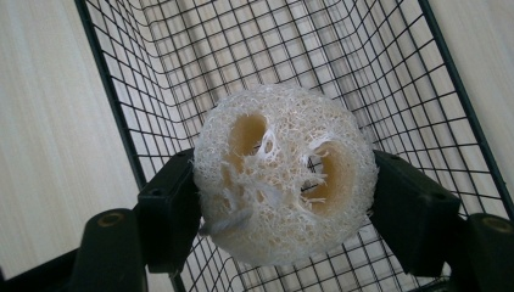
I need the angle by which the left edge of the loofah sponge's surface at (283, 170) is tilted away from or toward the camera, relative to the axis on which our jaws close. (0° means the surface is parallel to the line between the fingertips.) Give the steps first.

Normal (right, down, forward): (0.07, -0.17, -0.98)
Line between the fingertips: (1.00, 0.01, 0.00)
Result: Toward the camera by 4 degrees.

